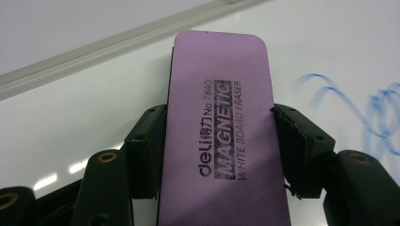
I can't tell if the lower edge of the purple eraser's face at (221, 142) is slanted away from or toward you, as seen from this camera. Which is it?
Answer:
Toward.
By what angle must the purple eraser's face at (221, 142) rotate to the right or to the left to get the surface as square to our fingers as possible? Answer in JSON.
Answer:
{"turn": "left", "degrees": 4}
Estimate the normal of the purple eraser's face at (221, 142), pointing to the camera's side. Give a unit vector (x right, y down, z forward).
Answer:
x=0.06, y=-0.36, z=-0.93
